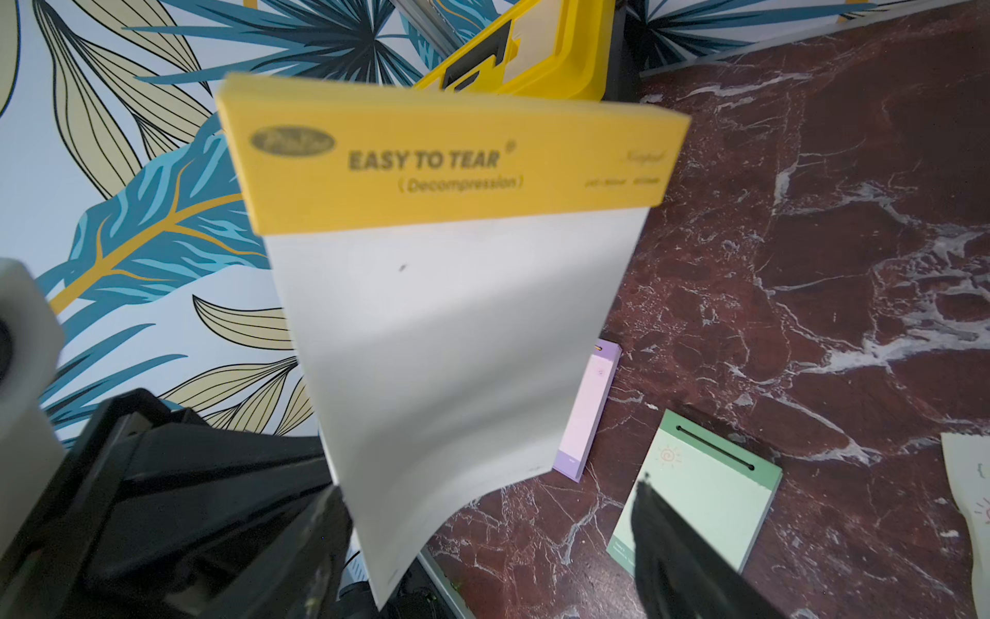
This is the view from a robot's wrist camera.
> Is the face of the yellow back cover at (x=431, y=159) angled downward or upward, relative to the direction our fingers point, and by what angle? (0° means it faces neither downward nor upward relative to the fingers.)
12° down
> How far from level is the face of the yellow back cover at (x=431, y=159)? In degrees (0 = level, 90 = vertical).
85°
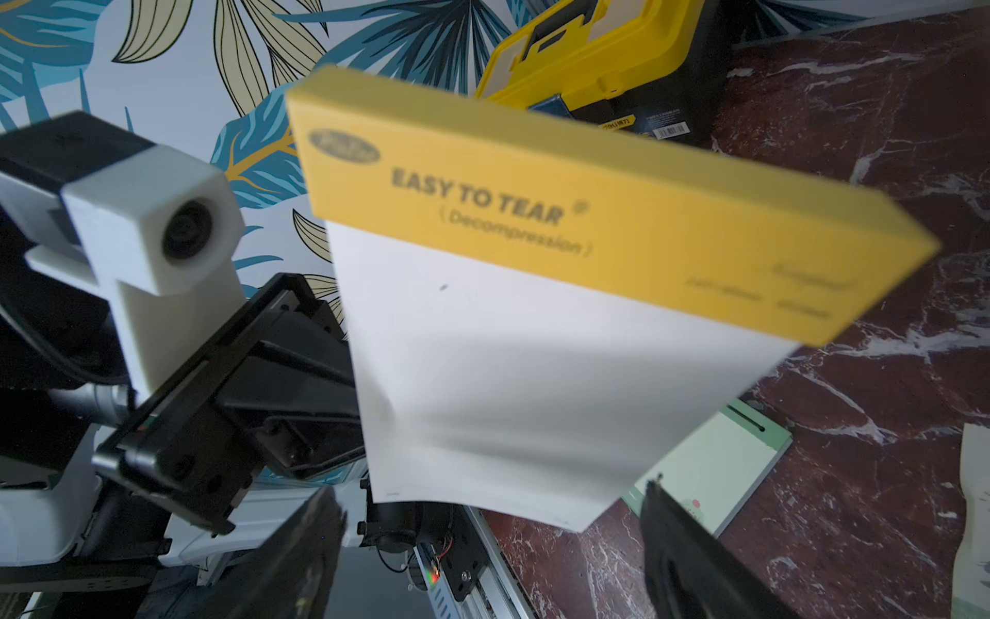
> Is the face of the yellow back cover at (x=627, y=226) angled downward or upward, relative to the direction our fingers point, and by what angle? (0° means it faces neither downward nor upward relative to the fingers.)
19° down
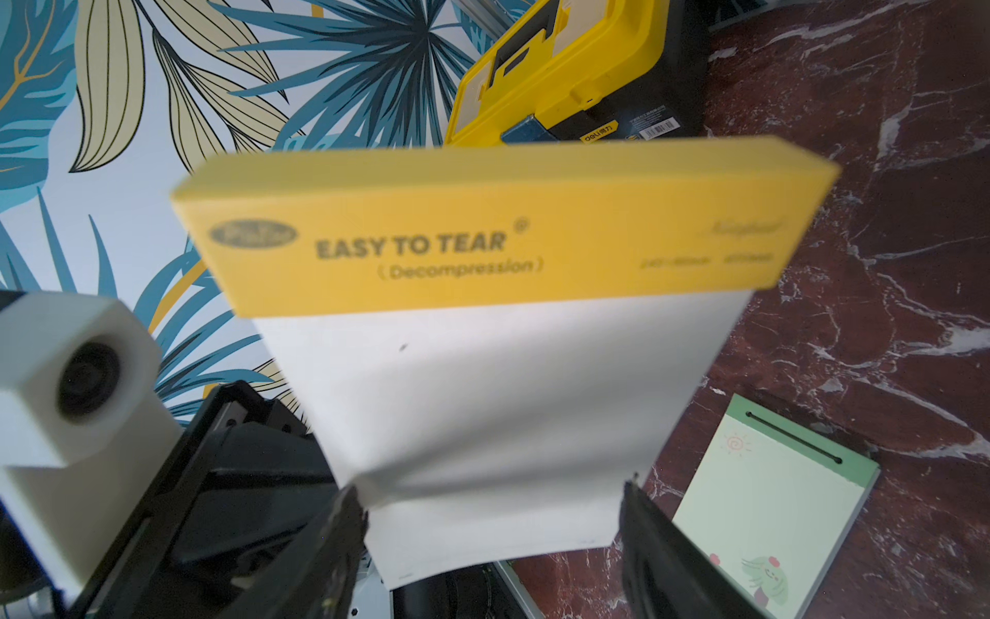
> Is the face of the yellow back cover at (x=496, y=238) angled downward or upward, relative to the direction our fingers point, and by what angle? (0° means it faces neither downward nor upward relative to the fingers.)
11° down
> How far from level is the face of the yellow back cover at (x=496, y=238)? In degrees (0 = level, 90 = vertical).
77°
